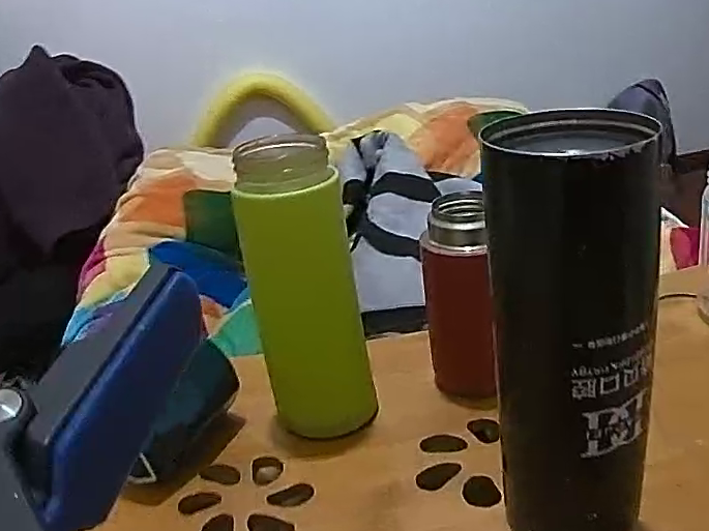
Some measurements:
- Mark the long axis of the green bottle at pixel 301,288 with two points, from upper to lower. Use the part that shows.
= 278,135 and 331,438
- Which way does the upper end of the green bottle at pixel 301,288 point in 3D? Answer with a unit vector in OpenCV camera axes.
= [-0.12, -0.91, -0.39]
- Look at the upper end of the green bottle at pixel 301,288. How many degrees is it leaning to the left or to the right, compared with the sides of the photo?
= 10° left
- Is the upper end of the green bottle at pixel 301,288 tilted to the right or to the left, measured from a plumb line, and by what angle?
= 0°
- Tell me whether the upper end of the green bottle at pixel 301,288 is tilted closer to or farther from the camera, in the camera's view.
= closer
